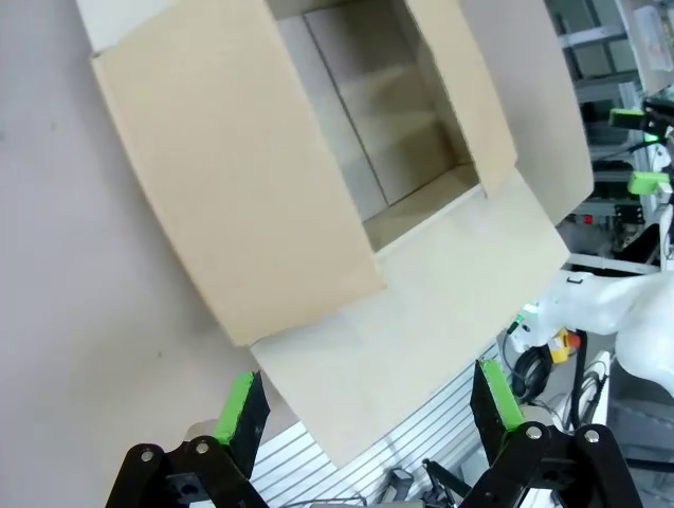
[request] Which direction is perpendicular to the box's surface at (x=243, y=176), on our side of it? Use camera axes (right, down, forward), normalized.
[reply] (-0.01, 0.30, -0.95)
